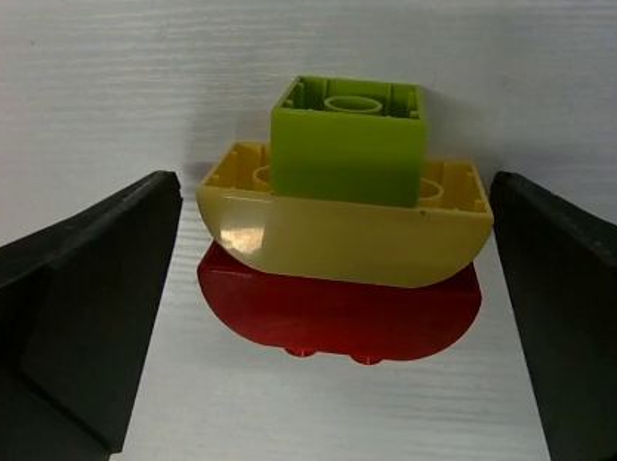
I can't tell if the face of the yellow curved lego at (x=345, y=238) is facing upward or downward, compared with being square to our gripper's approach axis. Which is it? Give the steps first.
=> Normal (right, down, forward): x=-0.17, y=0.41, z=-0.89
Fingers: x=0.03, y=-0.88, z=0.48
Result: Up
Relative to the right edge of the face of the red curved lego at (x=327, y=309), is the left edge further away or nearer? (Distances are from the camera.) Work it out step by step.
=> Normal (right, down, forward): x=-0.14, y=0.50, z=-0.85
Result: Further away
